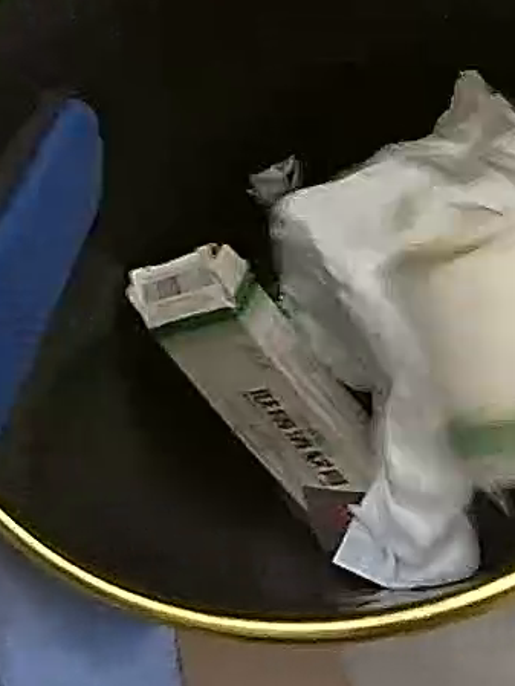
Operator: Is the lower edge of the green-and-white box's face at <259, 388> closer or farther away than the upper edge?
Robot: farther away
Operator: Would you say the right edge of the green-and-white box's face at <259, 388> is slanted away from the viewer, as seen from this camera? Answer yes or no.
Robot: no
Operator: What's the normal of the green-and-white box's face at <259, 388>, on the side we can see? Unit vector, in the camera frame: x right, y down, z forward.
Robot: x=-0.17, y=0.58, z=-0.79
